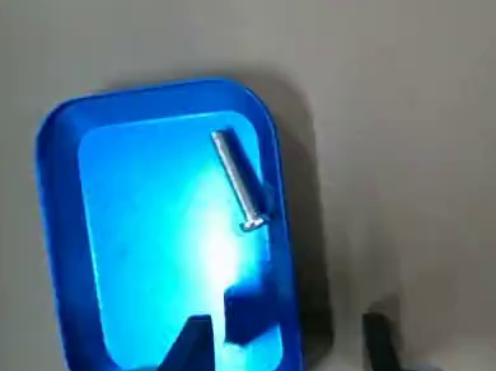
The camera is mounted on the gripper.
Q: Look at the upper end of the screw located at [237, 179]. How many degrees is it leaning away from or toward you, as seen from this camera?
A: 6 degrees away from me.
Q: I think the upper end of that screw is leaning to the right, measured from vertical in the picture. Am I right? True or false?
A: False.
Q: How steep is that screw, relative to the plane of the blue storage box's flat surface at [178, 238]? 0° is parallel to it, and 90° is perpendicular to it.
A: 3 degrees.
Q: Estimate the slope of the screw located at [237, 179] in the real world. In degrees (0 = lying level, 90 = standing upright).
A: 3 degrees.
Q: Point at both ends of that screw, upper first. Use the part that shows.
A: [217, 130] and [257, 228]
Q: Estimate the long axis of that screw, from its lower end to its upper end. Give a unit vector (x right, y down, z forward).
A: [-0.38, -0.92, 0.09]
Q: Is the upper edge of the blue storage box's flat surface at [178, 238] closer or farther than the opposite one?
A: Closer.
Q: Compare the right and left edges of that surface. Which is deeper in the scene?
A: The left edge.
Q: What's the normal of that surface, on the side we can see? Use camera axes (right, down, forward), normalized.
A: [-0.39, 0.13, -0.91]
